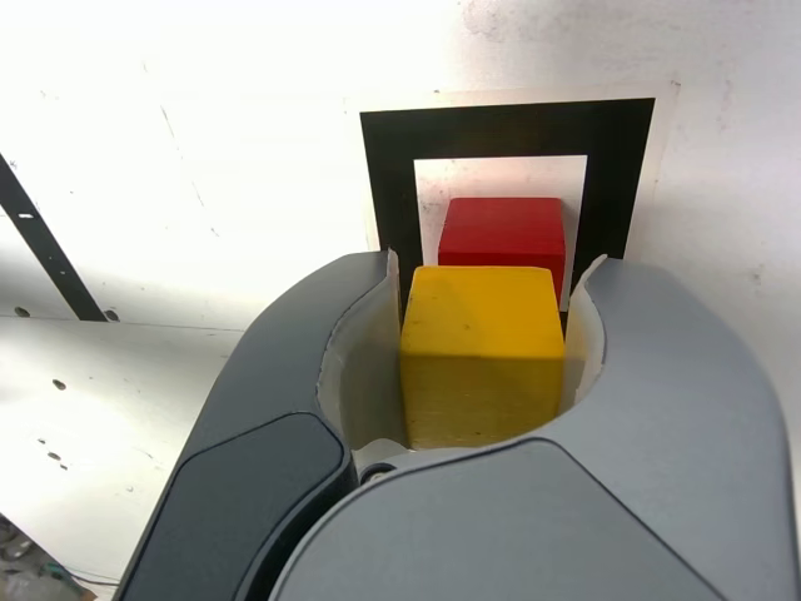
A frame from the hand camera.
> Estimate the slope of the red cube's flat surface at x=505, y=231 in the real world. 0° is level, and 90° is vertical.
88 deg.
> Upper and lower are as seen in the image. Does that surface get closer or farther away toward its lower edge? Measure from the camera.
Closer.
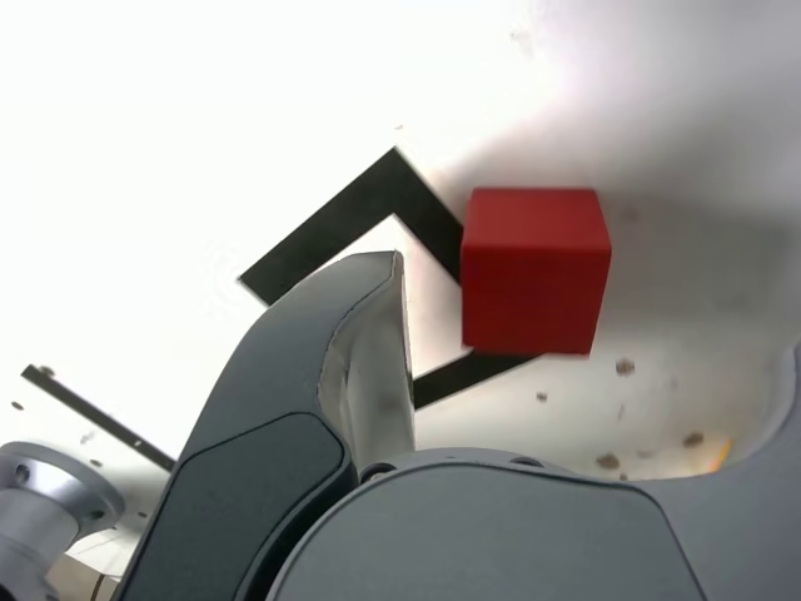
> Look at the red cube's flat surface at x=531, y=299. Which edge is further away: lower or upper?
The lower edge.
